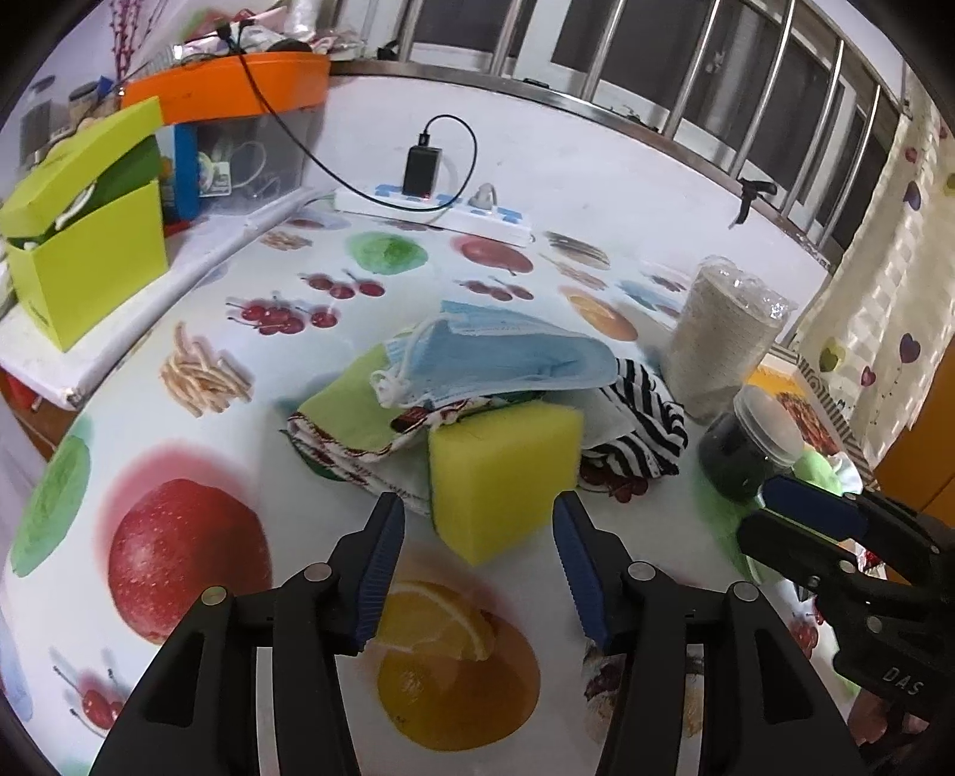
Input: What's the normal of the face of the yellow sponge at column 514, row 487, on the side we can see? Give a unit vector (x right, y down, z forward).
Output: [0.60, 0.15, -0.79]
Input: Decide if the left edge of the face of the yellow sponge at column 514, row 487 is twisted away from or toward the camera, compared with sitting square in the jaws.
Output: Toward.
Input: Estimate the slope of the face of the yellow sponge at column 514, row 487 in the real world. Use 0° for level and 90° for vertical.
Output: 55°.
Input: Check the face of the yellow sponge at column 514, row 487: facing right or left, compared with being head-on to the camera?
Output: Right.
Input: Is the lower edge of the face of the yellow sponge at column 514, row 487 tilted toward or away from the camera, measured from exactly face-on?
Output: Away.
